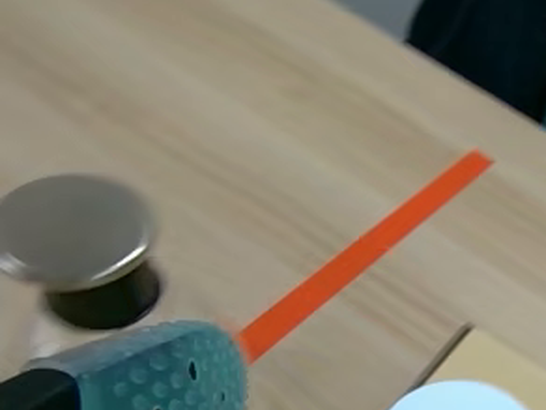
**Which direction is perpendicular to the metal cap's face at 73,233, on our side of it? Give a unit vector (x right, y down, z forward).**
x=-0.05, y=-0.66, z=-0.75

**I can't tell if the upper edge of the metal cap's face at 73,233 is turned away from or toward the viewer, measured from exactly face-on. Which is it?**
Away from the viewer

